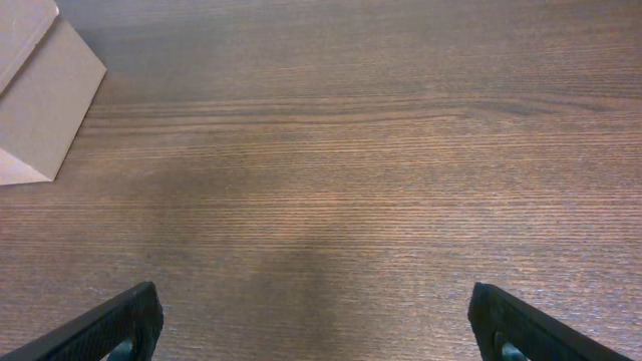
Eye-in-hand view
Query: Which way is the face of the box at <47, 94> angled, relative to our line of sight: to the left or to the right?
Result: right
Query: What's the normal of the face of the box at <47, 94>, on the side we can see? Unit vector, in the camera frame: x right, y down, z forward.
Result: (1.00, -0.02, 0.00)
